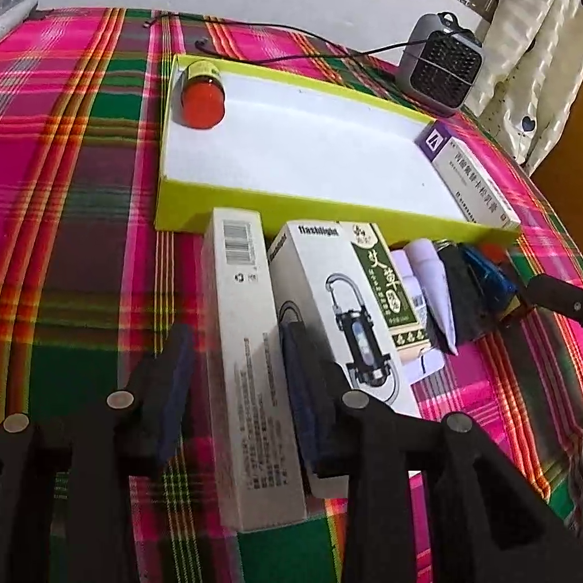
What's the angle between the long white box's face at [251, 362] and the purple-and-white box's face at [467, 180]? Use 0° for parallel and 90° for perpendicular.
83°.

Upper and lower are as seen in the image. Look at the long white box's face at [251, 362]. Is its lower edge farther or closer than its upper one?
Closer.

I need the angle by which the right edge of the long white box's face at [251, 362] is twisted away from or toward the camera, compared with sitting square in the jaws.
Away from the camera by 11°.

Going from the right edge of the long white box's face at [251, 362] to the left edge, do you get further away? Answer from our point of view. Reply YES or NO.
NO

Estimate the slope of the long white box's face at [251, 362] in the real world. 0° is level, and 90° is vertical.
2°.

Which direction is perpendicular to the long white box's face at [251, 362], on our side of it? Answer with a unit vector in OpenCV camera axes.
x=0.33, y=-0.53, z=-0.78

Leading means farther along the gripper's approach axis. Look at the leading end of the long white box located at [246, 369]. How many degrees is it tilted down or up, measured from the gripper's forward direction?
Up by 34°.

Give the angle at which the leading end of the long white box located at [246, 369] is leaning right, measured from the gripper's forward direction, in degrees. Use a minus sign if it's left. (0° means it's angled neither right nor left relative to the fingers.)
-5

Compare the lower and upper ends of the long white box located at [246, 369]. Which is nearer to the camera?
The lower end.

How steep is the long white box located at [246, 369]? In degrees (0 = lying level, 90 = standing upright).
2°.

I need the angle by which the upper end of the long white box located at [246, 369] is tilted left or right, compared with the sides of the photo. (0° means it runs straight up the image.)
Left by 6°.

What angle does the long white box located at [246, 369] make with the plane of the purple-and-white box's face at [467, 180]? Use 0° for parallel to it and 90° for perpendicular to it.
3°.

